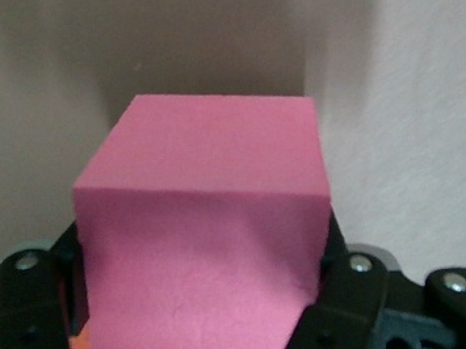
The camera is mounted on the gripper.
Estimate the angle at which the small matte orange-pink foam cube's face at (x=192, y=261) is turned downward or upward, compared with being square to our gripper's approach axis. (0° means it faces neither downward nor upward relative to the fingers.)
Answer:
Down by 8°.
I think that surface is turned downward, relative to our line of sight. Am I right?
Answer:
Yes.
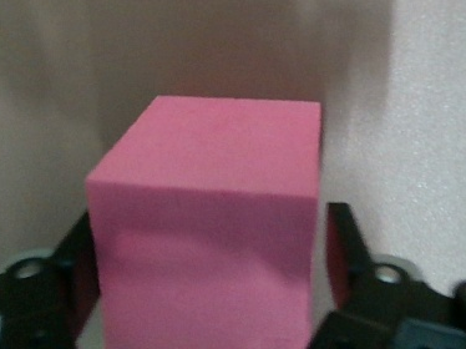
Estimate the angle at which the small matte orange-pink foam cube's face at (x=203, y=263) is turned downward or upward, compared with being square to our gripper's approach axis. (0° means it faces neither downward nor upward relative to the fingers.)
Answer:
Down by 12°.
